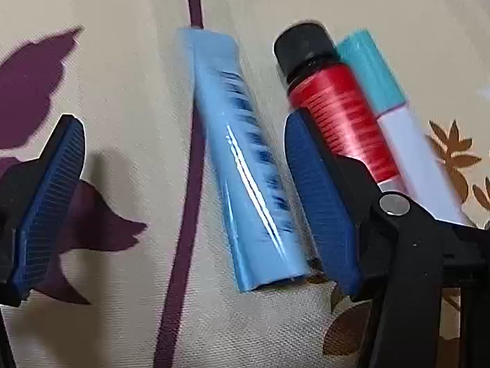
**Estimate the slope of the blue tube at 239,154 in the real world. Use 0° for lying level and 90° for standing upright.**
2°

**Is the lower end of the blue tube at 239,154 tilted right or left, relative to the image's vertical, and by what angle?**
16° right

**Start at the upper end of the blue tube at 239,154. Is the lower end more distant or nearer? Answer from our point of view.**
nearer

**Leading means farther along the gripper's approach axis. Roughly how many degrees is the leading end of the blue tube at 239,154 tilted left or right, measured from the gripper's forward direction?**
12° left

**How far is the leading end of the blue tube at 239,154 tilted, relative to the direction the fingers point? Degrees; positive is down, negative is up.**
-31

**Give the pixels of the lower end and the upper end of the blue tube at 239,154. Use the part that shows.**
274,284 and 201,23

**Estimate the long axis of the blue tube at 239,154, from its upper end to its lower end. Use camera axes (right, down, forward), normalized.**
(0.26, 0.91, -0.31)

